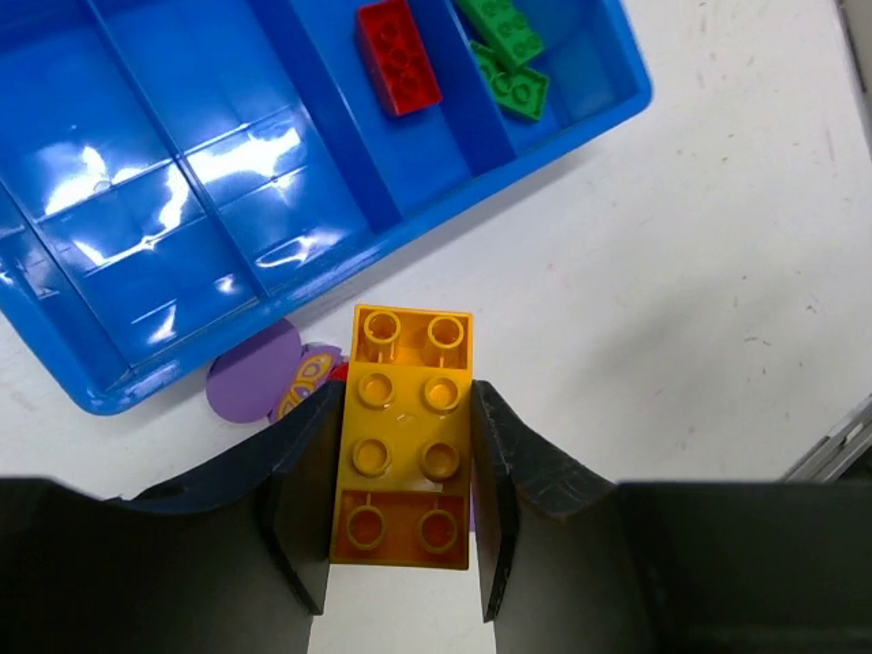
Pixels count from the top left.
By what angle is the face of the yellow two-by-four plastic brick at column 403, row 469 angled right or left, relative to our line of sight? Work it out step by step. Normal (right, down, forward): x=0.09, y=-0.29, z=-0.95
Result: Right by 2°
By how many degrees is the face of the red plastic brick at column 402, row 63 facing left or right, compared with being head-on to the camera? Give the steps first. Normal (right, down, forward): x=0.31, y=0.09, z=-0.95
Result: Right by 16°
